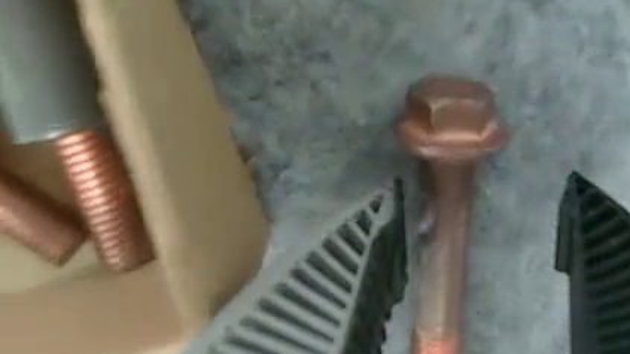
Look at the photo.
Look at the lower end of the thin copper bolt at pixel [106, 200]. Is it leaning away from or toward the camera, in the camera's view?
Away.
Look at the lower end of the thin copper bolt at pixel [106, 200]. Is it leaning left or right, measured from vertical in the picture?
Right.
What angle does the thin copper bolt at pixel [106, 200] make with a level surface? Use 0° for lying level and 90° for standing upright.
0 deg.
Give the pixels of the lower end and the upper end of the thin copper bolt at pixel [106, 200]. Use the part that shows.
[133, 268] and [79, 130]
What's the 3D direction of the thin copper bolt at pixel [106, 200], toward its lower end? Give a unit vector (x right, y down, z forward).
(0.28, 0.92, 0.26)
